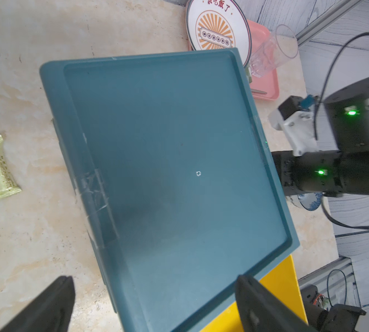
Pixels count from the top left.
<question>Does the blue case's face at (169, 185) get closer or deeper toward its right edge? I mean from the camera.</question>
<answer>Deeper.</answer>
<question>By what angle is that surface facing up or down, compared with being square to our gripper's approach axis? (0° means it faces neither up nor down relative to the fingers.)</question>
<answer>Up by 34 degrees.</answer>
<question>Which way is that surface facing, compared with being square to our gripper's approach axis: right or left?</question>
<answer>Right.</answer>
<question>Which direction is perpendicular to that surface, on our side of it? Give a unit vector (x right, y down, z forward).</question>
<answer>[0.55, -0.15, -0.82]</answer>
